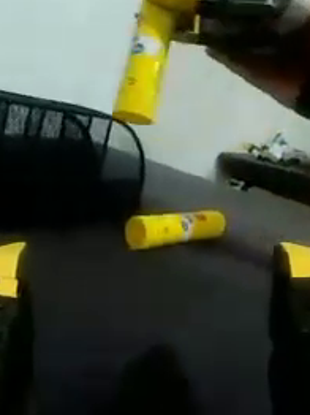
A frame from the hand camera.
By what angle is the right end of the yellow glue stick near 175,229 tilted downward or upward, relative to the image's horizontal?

6° up

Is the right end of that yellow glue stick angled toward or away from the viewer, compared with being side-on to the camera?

Away

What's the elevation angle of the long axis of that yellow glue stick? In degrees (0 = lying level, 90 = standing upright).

1°

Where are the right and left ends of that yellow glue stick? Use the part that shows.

224,222 and 125,233

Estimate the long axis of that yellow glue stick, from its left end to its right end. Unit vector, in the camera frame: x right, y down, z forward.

x=0.76, y=-0.03, z=0.65

